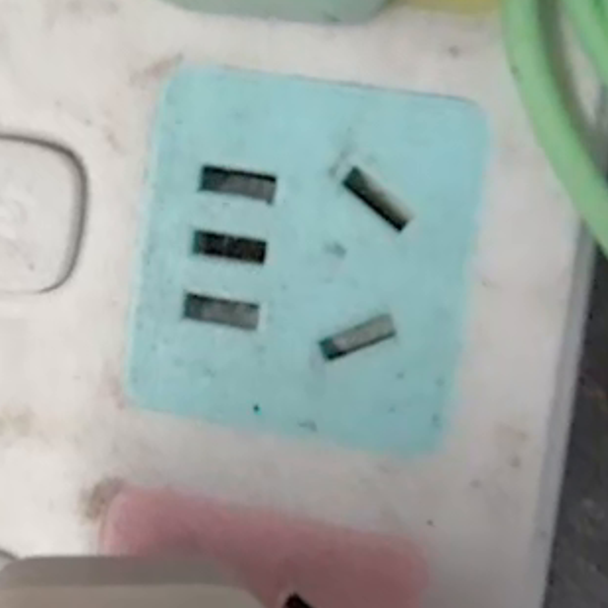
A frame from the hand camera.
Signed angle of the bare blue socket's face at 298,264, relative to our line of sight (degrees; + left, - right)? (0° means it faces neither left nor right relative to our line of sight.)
5
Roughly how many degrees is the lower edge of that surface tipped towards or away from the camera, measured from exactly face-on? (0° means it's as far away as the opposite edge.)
away from the camera by 3 deg
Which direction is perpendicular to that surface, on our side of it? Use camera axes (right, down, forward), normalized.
[-0.08, 0.08, -0.99]
